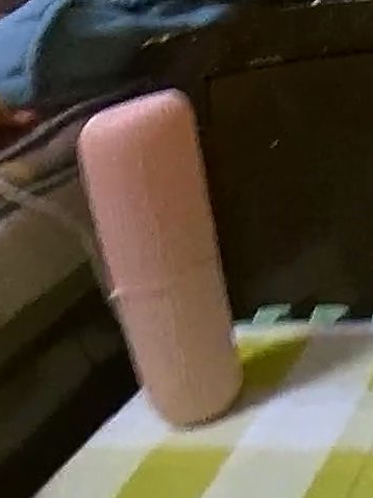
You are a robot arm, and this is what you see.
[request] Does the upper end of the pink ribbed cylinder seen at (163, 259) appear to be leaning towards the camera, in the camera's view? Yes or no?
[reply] Yes.
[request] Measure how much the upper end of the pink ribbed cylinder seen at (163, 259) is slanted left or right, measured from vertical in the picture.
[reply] 12° left.
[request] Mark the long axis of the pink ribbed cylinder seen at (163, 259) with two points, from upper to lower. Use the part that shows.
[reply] (135, 98) and (201, 421)
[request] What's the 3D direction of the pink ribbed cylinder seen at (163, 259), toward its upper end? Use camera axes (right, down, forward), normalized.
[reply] (-0.23, -0.93, -0.30)
